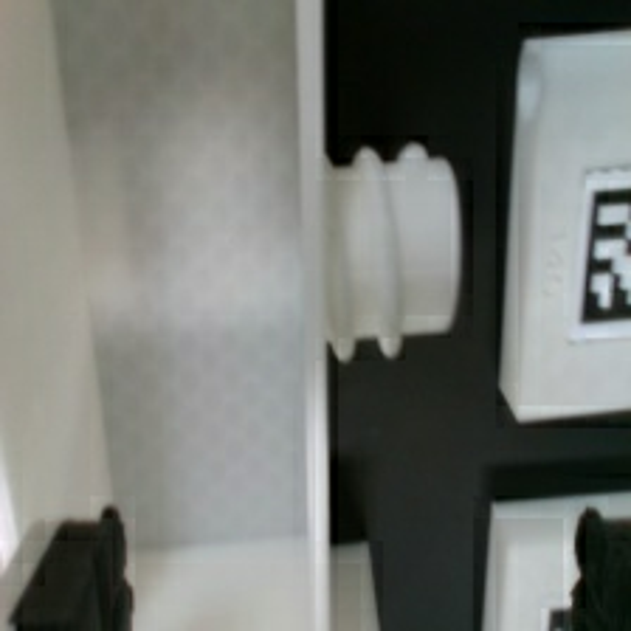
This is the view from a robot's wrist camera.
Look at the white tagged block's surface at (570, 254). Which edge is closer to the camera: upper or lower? upper
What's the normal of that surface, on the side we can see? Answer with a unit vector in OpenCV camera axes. x=0.03, y=0.32, z=-0.95
